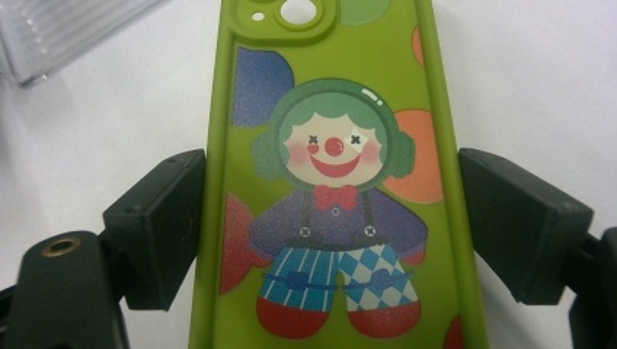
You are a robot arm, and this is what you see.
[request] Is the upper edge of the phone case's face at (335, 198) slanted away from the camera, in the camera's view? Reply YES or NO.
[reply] YES
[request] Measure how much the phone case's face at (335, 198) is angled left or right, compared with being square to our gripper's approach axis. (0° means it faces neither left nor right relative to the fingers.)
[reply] Left by 1°.
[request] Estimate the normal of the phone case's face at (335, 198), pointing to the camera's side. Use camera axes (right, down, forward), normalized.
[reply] (0.00, -0.31, -0.95)
